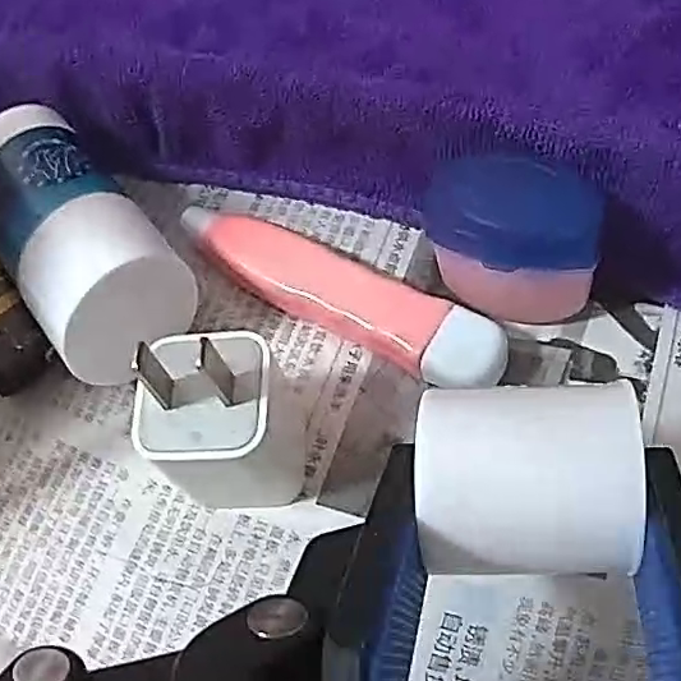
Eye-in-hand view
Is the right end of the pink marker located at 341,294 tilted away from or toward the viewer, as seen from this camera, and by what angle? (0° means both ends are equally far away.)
29 degrees toward the viewer
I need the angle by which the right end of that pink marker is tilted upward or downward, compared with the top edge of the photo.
27 degrees downward
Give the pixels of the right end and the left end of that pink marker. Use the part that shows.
501,375 and 184,211
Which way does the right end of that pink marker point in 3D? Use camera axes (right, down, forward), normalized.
[0.79, 0.42, -0.44]
